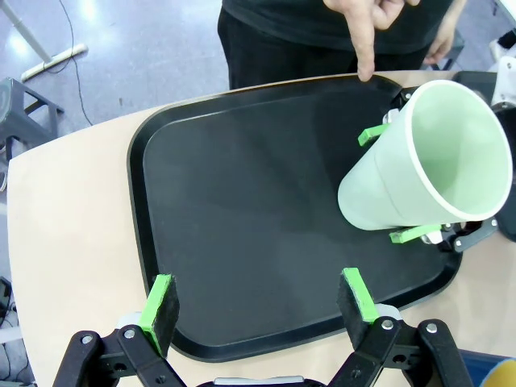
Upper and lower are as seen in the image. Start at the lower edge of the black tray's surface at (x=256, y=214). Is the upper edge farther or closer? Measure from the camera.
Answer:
farther
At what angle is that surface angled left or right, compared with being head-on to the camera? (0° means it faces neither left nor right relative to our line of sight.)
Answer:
right by 2 degrees
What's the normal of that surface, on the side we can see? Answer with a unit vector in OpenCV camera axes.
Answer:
[0.04, -0.24, -0.97]
